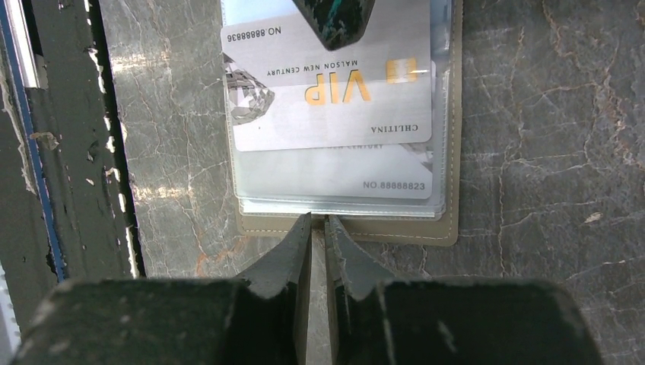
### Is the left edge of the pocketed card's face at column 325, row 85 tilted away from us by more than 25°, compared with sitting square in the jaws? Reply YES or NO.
NO

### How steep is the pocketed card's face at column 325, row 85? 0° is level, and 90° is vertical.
1°

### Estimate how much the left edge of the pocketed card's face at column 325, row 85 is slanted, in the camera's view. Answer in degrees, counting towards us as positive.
-15

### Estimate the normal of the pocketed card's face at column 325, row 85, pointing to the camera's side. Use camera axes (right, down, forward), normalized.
[-0.26, 0.16, -0.95]

